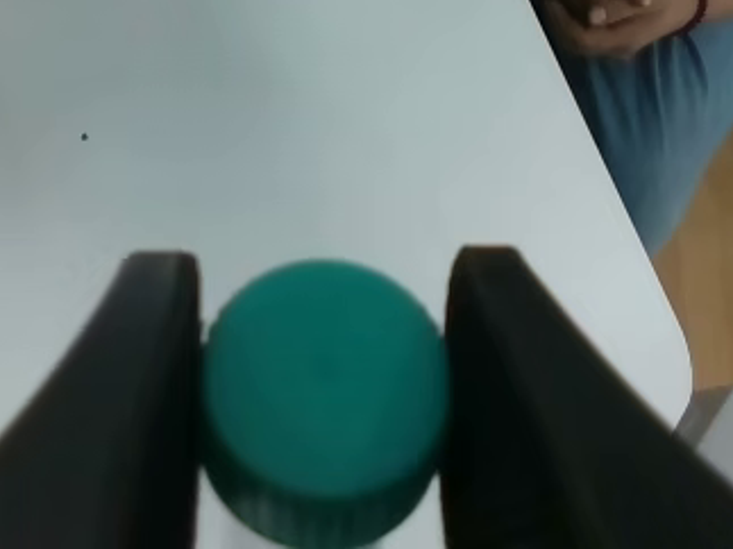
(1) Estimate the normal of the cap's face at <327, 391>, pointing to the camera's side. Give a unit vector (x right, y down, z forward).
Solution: x=0.12, y=-0.56, z=-0.82
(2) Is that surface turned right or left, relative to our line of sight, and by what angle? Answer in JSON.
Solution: {"direction": "right", "degrees": 6}
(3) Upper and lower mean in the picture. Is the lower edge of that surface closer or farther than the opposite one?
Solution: Closer
